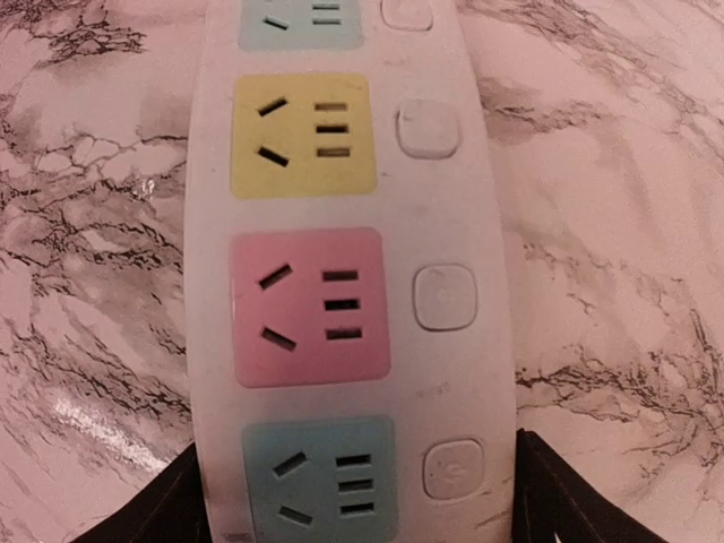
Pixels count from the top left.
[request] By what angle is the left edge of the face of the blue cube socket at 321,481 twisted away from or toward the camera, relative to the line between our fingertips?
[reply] toward by 6 deg
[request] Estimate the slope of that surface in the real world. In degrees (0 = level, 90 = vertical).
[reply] 6 deg
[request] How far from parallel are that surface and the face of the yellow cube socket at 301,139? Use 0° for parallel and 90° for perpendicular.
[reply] 1 deg
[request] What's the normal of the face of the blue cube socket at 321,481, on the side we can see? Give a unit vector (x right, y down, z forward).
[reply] (0.13, -0.13, -0.98)
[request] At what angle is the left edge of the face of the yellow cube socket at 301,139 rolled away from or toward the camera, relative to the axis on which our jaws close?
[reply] toward by 7 deg
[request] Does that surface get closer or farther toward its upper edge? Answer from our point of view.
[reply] farther
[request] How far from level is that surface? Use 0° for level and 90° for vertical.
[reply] 7 deg
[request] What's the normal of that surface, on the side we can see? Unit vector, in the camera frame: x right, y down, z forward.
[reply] (0.14, -0.12, -0.98)
